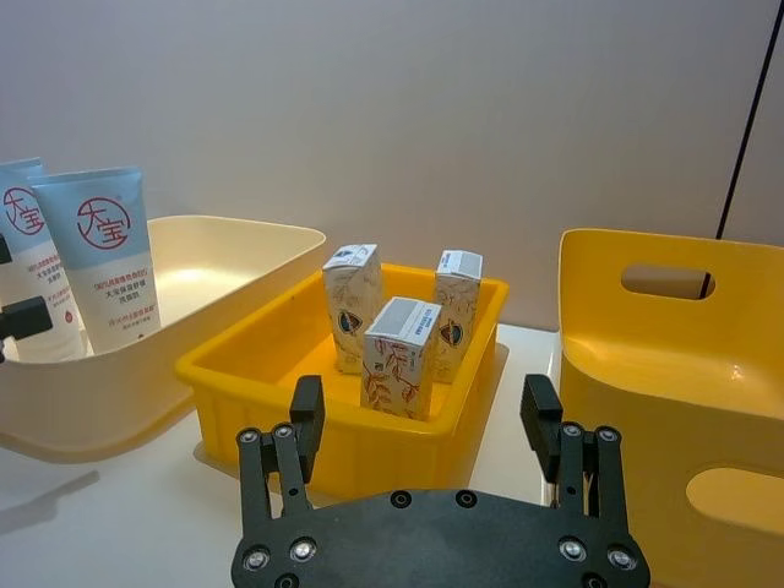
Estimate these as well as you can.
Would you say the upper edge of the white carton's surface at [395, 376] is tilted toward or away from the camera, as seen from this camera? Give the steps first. Normal (right, down, forward): [-0.34, 0.37, -0.86]
Result: Toward.
